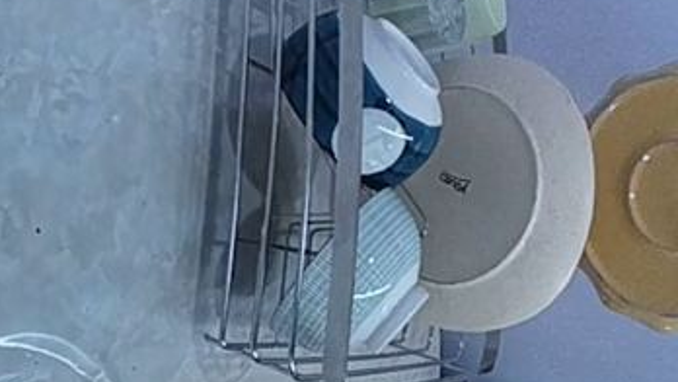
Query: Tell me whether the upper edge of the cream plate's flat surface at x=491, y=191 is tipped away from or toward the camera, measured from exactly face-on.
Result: away from the camera
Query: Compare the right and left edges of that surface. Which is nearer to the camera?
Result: the right edge
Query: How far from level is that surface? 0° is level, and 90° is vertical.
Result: 80°
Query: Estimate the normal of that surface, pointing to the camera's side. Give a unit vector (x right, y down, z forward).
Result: x=-0.61, y=-0.14, z=-0.78
